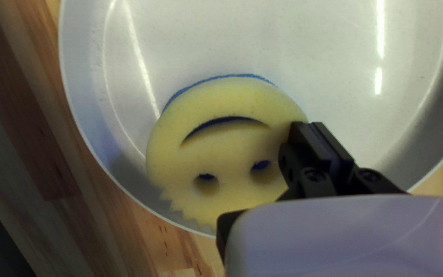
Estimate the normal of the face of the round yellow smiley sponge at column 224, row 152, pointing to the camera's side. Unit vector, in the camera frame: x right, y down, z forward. x=0.07, y=0.44, z=-0.90
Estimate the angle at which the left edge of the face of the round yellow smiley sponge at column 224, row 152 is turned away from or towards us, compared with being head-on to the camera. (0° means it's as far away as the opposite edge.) 5 degrees towards
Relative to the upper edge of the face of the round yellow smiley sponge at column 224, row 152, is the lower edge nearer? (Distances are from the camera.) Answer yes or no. no
